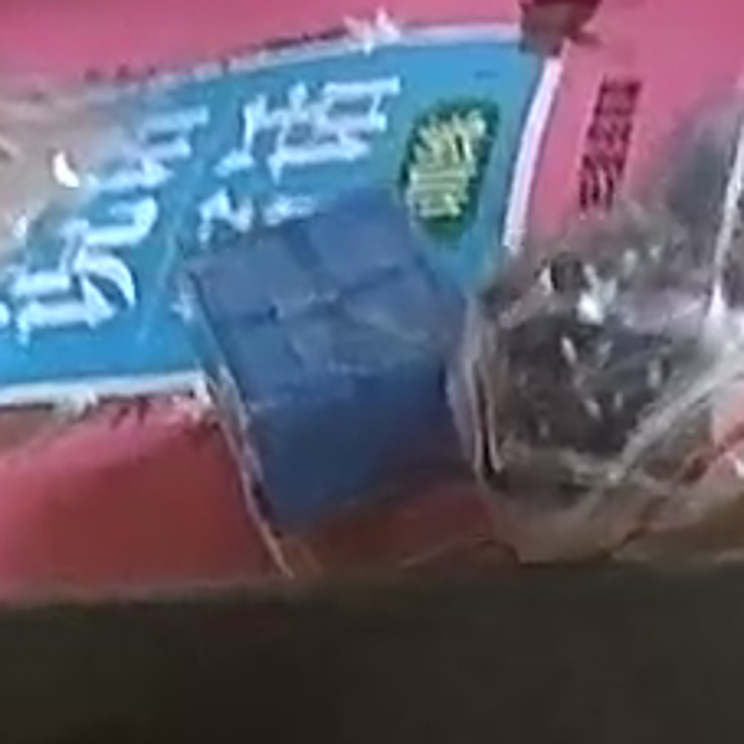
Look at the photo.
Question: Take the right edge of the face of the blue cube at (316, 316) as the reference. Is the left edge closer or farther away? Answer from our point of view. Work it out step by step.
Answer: Normal (right, down, forward): x=-0.19, y=-0.79, z=-0.58
Result: Farther away

